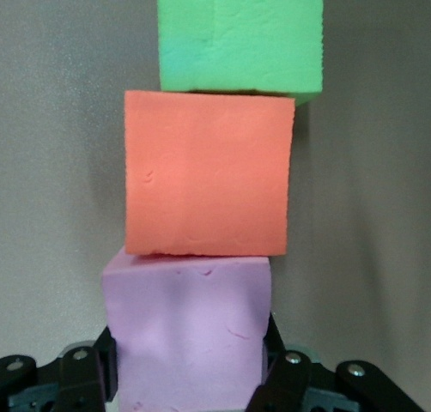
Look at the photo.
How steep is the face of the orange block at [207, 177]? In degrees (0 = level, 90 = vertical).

1 degree

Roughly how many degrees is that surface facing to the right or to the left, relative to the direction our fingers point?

to the right by 6 degrees

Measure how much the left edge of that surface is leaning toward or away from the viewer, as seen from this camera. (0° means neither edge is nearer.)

toward the viewer by 5 degrees

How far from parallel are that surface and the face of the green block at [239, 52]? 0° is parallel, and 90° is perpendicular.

1 degree

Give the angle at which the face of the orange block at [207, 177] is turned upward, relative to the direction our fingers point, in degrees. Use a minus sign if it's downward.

-2

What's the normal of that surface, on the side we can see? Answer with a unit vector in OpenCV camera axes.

x=0.11, y=0.12, z=-0.99

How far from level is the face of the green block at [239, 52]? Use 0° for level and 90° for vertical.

1 degree

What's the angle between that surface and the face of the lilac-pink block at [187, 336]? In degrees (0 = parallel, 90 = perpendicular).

3 degrees

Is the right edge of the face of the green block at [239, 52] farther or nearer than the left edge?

farther

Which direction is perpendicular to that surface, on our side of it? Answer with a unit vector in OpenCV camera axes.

x=0.12, y=0.10, z=-0.99

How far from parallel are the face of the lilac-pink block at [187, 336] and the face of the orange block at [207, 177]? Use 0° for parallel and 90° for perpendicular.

2 degrees

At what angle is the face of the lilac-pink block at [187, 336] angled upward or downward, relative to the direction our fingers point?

downward by 3 degrees

